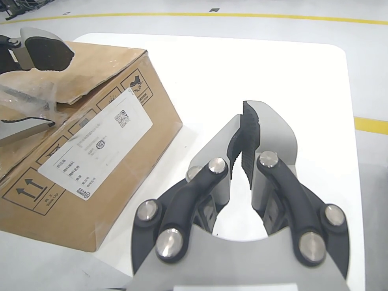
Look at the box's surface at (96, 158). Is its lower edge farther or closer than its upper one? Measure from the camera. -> Farther
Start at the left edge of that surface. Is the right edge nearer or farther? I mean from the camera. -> Farther
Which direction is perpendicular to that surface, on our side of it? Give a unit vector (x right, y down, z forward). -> [0.83, 0.26, -0.49]
